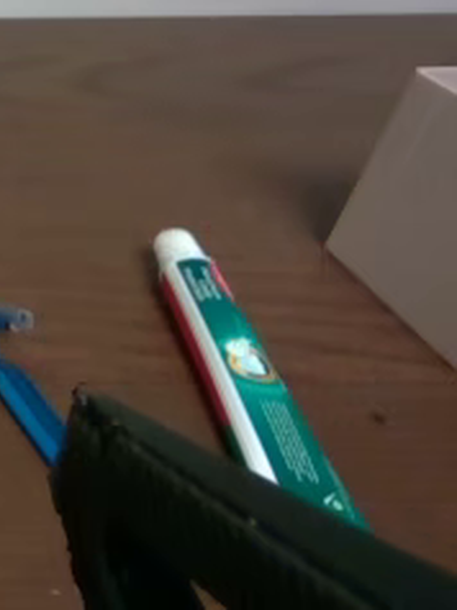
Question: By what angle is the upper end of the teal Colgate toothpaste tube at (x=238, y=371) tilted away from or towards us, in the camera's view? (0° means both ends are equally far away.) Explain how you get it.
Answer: Ends: upper (x=161, y=232); lower (x=329, y=533)
Axis, lower to upper (right, down, forward): x=-0.33, y=-0.72, z=0.62
Result: Away by 36°.

